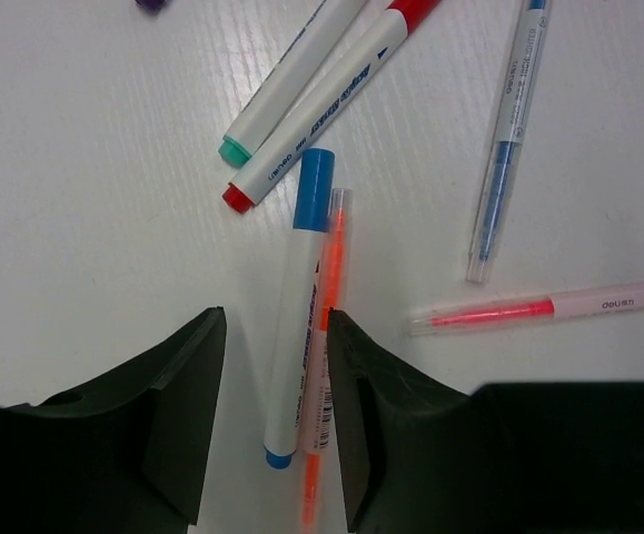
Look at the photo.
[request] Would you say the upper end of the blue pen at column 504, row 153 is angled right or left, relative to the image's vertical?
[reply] Right.
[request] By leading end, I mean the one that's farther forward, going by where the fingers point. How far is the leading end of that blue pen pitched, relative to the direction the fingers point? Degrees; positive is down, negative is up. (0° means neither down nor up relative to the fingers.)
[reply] -44
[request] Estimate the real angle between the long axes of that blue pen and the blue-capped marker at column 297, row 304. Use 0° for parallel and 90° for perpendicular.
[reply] 4 degrees.
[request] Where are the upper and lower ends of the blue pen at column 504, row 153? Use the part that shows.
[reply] column 539, row 0 and column 475, row 282
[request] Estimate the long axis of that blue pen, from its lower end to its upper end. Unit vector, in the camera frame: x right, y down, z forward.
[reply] [0.20, -0.98, -0.05]
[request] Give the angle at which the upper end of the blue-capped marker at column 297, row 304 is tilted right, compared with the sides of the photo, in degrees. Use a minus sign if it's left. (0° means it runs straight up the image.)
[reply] 8
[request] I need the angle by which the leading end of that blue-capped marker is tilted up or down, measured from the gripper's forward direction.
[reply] 46 degrees up.
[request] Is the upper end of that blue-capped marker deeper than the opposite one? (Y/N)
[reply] N
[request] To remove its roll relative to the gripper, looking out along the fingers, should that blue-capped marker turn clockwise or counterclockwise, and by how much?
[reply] Turn it 11 degrees counterclockwise.
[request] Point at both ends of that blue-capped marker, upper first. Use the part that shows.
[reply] column 318, row 149 and column 275, row 468
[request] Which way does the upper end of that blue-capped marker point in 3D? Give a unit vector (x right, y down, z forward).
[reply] [0.14, -0.99, -0.09]
